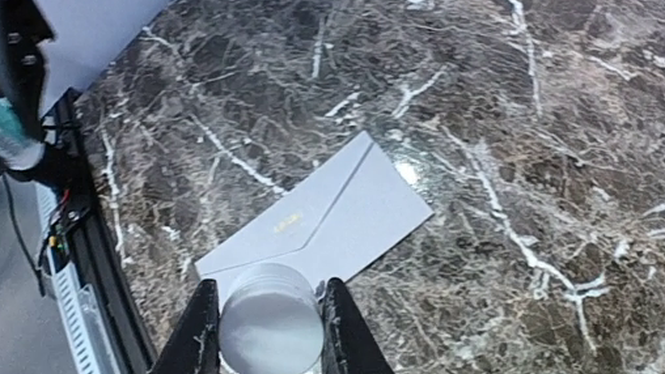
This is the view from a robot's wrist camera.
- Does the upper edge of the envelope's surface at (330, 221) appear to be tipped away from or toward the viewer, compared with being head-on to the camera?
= away
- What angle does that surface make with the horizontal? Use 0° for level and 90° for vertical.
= 1°
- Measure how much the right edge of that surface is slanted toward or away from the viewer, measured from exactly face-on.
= 25° toward
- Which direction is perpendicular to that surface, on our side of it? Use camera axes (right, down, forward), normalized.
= x=-0.40, y=-0.35, z=-0.85
